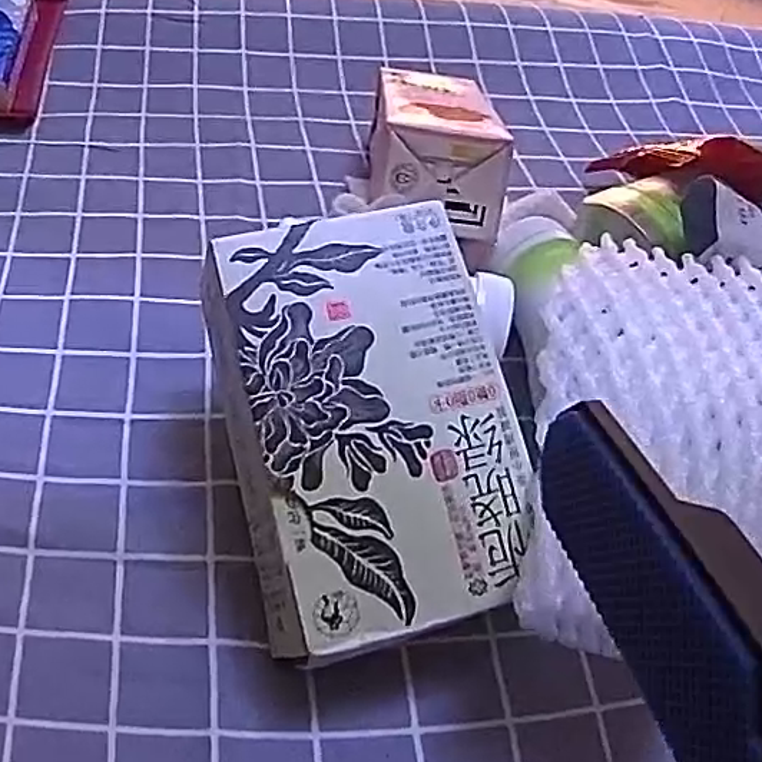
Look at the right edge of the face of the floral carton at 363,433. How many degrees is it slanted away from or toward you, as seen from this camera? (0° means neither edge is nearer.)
13° away
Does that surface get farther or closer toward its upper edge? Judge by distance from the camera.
Farther
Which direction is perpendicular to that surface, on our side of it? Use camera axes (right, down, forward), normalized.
x=0.24, y=-0.28, z=-0.93
